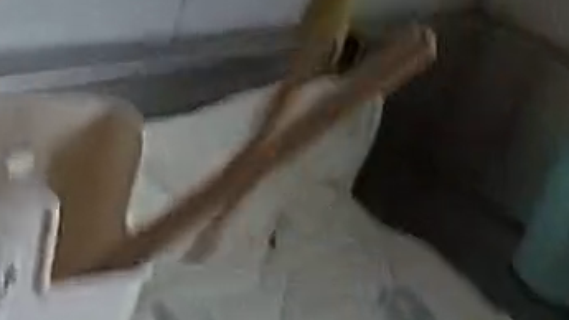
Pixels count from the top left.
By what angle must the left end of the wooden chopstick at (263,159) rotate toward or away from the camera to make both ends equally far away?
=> turn it toward the camera by 19°
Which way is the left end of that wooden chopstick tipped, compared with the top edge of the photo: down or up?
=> down
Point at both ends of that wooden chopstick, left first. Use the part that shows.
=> (88,279) and (432,33)
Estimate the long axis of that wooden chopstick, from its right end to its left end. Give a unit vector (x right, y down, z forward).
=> [-0.79, 0.54, 0.29]
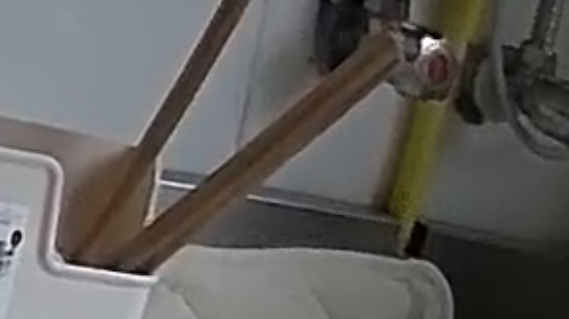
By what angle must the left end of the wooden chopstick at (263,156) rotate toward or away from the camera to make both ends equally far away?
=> turn it toward the camera by 15°
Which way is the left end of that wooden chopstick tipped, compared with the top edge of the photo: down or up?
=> down
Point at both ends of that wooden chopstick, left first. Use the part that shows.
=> (121,272) and (401,39)
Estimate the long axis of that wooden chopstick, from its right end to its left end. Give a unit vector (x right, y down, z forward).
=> [-0.76, 0.60, 0.25]
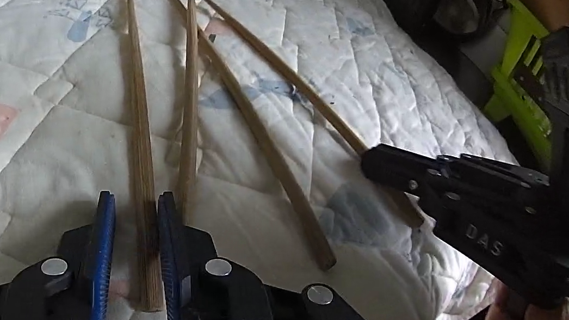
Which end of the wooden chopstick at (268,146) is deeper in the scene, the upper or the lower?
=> the upper end
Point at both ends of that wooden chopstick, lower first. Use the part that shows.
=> (330,268) and (195,28)
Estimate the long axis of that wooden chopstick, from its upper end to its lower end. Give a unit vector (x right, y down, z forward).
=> [0.47, 0.80, -0.38]
